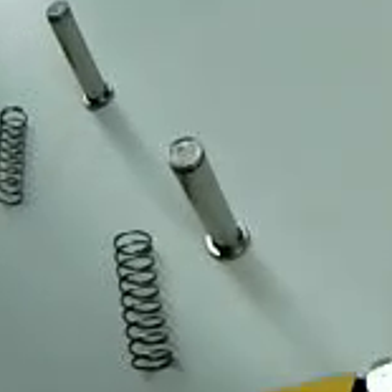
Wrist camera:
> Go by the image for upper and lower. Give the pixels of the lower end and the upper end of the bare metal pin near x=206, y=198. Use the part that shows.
x=236, y=256 and x=178, y=138
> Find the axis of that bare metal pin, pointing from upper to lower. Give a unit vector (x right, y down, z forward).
[0.27, 0.52, 0.81]
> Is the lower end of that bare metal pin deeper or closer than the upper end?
deeper
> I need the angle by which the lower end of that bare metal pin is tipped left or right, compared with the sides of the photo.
26 degrees right
